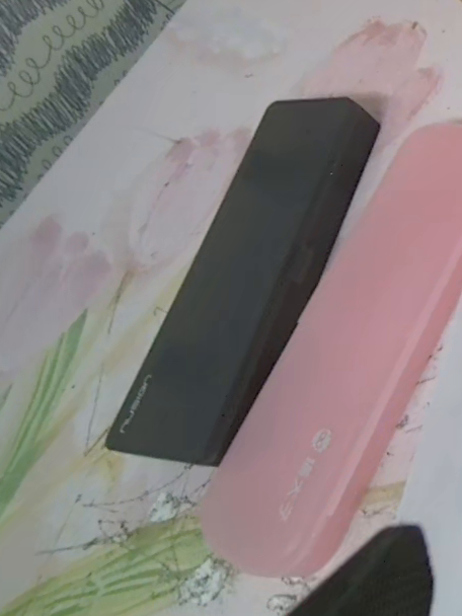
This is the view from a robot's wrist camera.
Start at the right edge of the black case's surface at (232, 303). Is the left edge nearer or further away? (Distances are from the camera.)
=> Further away.
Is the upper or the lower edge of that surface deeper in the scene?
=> Upper.
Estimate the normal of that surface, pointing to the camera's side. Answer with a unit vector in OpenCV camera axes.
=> (-0.72, -0.36, -0.59)
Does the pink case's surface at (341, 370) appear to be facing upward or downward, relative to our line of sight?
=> Up.
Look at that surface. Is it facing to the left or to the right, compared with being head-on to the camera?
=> Left.
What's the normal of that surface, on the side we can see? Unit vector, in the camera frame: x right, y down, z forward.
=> (-0.71, -0.38, -0.60)
